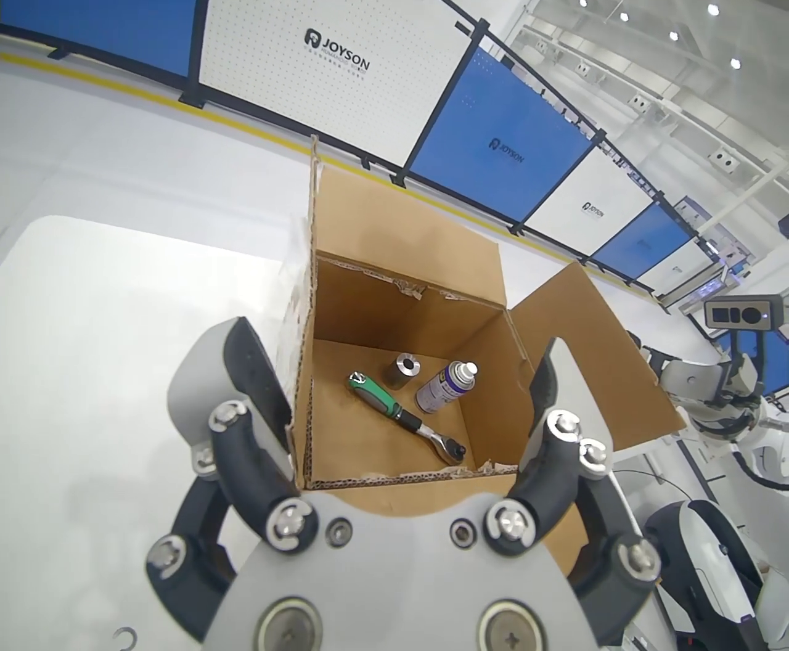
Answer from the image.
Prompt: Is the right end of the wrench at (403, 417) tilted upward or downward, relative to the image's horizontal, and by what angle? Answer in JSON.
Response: {"direction": "down", "degrees": 36}

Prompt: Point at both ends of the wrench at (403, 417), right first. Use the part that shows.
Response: (463, 460) and (348, 376)

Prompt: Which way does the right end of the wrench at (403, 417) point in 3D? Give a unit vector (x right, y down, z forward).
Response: x=0.79, y=0.61, z=0.07

